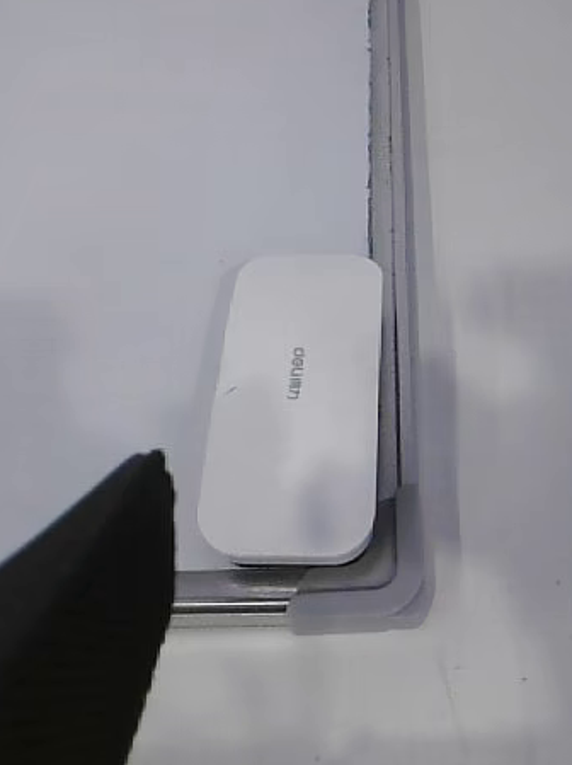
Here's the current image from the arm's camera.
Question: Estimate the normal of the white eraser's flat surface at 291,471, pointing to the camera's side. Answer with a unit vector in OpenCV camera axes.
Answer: x=-0.17, y=-0.55, z=-0.82

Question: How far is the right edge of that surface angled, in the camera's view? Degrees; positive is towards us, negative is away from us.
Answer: 11

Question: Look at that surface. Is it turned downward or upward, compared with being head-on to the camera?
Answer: upward

